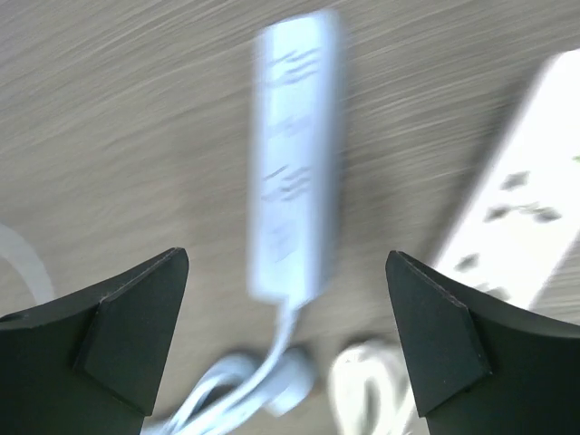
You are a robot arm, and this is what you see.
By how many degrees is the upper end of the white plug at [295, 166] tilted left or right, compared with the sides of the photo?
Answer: 3 deg right.
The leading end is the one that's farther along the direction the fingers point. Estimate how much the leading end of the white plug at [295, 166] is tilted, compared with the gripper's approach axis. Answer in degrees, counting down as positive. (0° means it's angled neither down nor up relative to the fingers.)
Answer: -45
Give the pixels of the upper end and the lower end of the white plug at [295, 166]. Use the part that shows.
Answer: [302, 8] and [288, 308]
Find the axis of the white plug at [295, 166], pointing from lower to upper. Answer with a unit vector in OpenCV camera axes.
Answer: (0.05, -1.00, -0.08)
